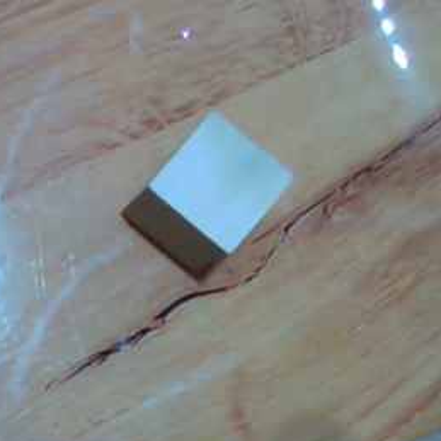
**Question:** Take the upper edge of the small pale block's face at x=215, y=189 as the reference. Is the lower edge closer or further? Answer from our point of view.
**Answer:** Closer.

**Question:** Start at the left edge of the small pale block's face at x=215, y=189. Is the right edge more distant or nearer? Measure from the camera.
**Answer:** More distant.

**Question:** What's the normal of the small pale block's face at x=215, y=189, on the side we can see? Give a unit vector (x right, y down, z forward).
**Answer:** x=0.32, y=-0.20, z=-0.93

